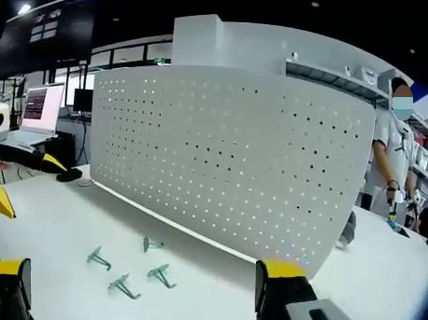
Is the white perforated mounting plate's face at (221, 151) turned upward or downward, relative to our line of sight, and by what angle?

Down by 7 deg.

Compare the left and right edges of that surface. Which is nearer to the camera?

Right.

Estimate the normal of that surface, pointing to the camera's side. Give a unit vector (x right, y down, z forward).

x=-0.35, y=0.15, z=-0.92

